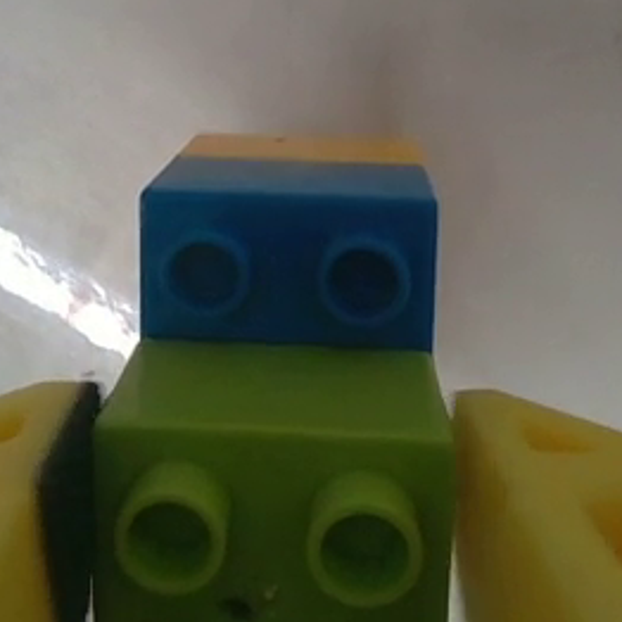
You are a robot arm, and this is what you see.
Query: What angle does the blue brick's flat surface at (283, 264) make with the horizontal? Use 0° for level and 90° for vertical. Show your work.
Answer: Normal (right, down, forward): [-0.04, 0.26, -0.96]
Up: [-0.04, 0.33, -0.94]
Result: 4°.
